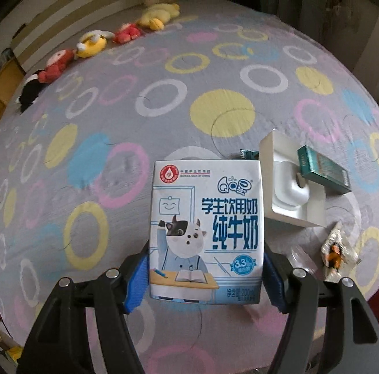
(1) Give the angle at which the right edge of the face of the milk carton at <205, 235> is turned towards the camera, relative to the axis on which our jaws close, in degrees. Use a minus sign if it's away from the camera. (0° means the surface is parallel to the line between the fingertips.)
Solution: 4
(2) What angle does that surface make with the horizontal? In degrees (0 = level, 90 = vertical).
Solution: 6°.
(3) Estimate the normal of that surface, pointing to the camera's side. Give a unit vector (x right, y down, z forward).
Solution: x=-0.14, y=-0.23, z=-0.96
